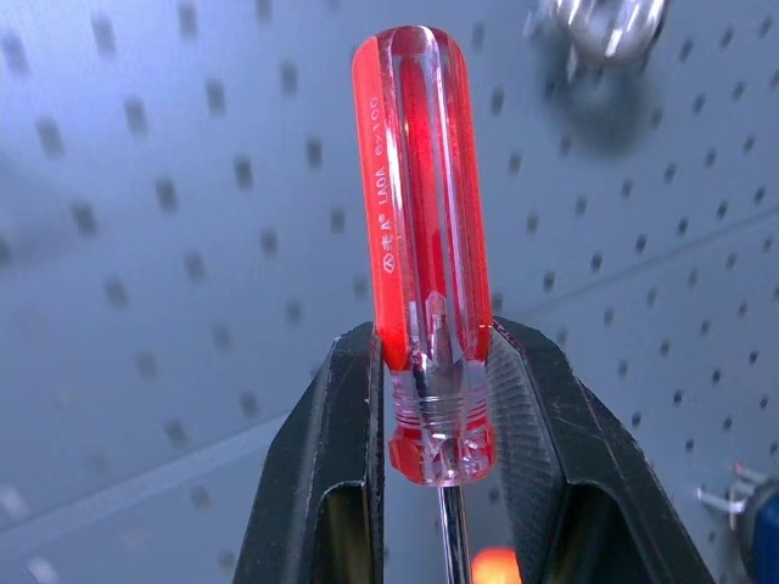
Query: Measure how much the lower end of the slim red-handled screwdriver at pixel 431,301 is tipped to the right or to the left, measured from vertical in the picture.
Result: right by 6 degrees
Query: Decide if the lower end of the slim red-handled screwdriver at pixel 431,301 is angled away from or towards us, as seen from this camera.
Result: away
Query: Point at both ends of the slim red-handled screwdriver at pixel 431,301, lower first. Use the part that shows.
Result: 459,583 and 403,26
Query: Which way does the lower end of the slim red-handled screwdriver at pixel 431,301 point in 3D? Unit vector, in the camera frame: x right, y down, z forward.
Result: [0.11, 0.98, 0.14]
